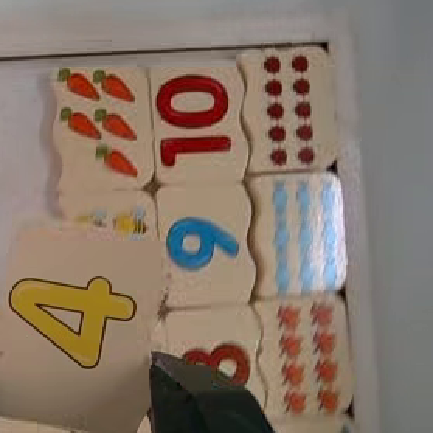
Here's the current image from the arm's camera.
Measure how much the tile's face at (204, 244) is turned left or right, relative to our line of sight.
21° right.

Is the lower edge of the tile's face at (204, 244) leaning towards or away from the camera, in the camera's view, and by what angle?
6° towards.

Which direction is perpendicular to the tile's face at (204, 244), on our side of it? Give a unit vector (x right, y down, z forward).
[0.37, -0.14, -0.92]

